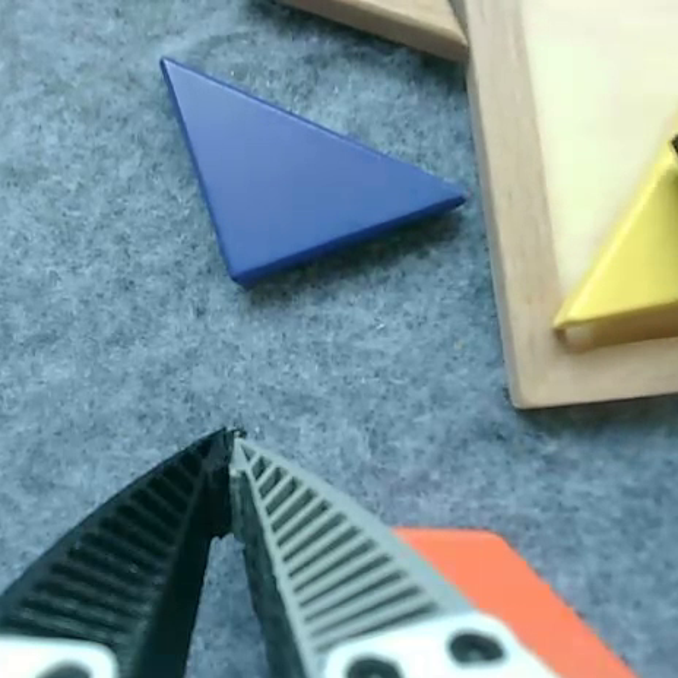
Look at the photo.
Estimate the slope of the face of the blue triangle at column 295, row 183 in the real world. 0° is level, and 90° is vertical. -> 1°
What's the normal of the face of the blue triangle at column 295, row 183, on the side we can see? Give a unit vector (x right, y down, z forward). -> [-0.02, -0.06, -1.00]
